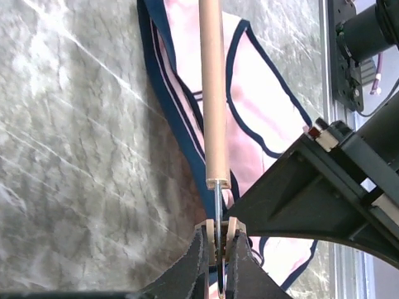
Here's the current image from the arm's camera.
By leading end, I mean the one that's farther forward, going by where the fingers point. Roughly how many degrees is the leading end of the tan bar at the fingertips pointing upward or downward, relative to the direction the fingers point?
Up by 40 degrees.
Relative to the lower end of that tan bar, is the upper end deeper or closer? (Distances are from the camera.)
Deeper.
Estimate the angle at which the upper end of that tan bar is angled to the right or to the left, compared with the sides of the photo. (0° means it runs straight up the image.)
Left by 1 degree.
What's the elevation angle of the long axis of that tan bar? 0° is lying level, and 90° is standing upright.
9 degrees.
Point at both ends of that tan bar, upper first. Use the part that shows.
<211, 0> and <216, 188>
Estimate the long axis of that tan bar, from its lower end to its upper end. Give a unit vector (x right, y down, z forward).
[-0.02, -0.99, 0.15]
